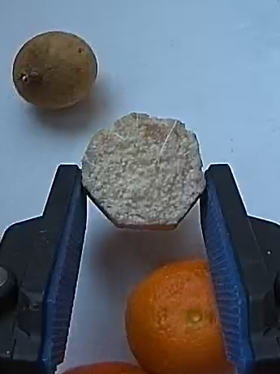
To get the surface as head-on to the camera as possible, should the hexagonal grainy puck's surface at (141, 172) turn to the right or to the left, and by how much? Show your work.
Normal (right, down, forward): (-0.10, -0.15, -0.98)
Result: Turn it 6° to the right
